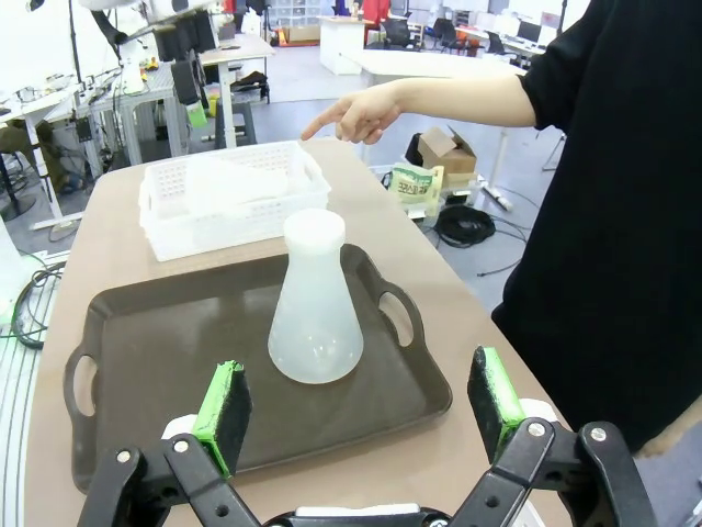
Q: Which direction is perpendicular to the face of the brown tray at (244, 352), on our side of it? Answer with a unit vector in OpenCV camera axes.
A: [0.04, -0.76, -0.65]
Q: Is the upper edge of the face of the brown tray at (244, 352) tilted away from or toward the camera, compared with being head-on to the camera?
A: away
